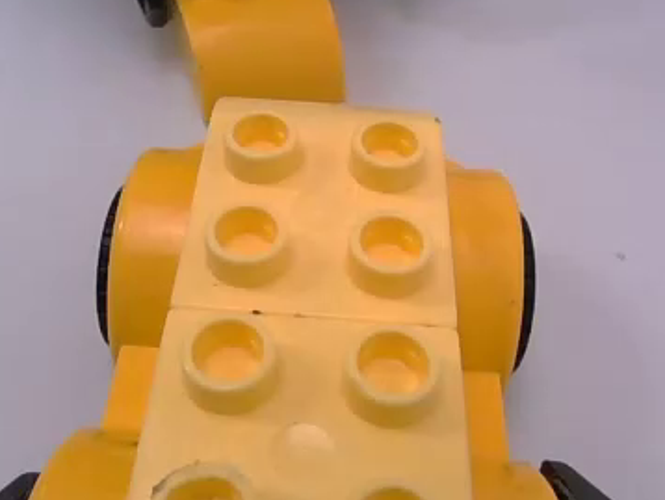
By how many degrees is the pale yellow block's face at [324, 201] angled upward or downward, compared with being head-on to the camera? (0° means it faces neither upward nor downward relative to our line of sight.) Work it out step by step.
Normal (right, down, forward): x=0.09, y=-0.60, z=-0.79
Result: 41° up
